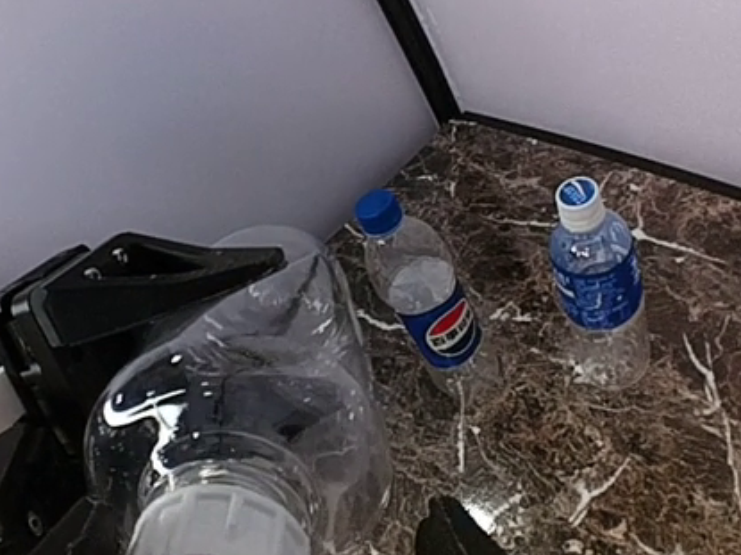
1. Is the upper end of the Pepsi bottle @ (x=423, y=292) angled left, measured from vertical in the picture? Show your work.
Ends: upper (x=369, y=193); lower (x=476, y=391)
Result: yes
